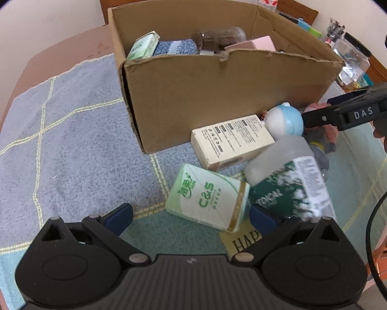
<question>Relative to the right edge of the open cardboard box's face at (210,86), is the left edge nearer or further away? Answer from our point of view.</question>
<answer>nearer</answer>
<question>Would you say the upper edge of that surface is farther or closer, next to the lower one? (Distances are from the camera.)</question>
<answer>closer</answer>
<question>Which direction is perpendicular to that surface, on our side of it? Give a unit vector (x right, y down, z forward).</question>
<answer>x=0.36, y=0.84, z=-0.42</answer>
